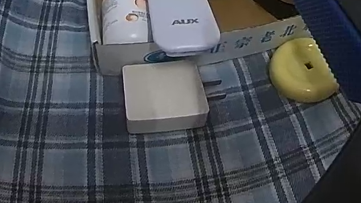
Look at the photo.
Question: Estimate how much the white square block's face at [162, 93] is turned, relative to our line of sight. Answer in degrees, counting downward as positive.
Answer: -31

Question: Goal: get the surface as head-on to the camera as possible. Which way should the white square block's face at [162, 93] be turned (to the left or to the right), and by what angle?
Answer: turn it to the left by 3°

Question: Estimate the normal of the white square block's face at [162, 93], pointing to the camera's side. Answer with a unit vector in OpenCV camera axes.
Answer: x=0.08, y=-0.49, z=-0.87

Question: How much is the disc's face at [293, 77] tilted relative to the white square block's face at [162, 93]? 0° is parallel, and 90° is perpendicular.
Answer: 1°

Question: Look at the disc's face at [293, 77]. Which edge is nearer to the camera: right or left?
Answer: the left edge

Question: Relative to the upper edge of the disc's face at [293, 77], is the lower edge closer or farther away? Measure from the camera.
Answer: closer

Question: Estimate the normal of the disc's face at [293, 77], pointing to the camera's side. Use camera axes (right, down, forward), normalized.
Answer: x=0.10, y=-0.49, z=-0.87

